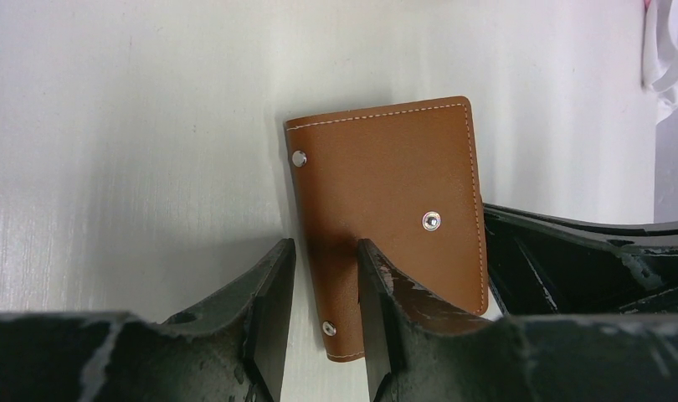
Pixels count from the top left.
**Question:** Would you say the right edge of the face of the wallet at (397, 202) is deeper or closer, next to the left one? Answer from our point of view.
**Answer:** deeper

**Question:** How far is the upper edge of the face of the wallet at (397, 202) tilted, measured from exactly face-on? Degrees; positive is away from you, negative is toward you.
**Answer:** -6

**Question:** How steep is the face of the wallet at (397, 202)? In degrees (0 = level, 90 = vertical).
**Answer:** 22°

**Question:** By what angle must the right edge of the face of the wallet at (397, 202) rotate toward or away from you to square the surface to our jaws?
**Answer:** turn it 15° toward me

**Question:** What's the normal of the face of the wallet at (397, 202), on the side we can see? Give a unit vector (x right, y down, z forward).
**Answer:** x=0.28, y=0.09, z=-0.96

